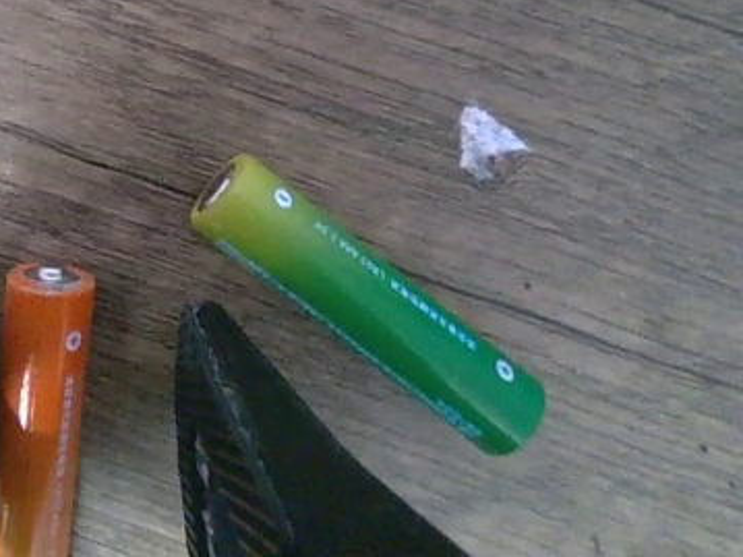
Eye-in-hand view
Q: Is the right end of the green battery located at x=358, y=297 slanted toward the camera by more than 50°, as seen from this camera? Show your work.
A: Ends: right x=536, y=433; left x=209, y=183
Axis, left to right (right, down, forward): [0.72, 0.56, 0.41]
Result: No
